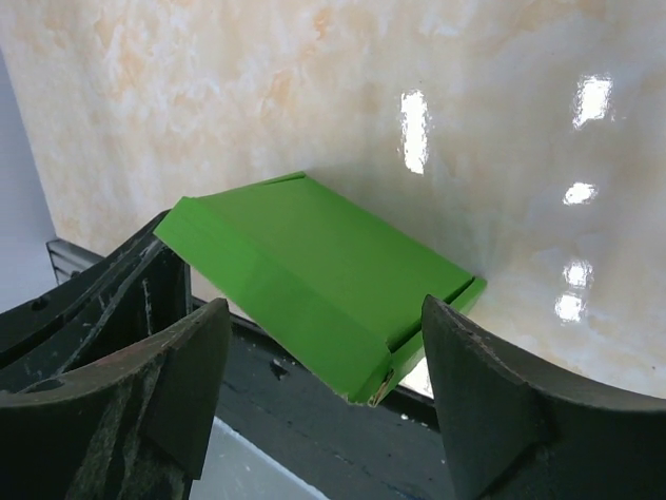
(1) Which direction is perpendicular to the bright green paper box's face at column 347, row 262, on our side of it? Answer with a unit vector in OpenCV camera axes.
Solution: (0.25, -0.81, -0.52)
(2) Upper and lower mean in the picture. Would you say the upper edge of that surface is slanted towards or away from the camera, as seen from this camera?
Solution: Away from the camera
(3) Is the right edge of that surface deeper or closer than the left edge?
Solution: Deeper
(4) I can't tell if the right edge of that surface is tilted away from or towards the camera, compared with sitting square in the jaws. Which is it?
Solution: Away from the camera
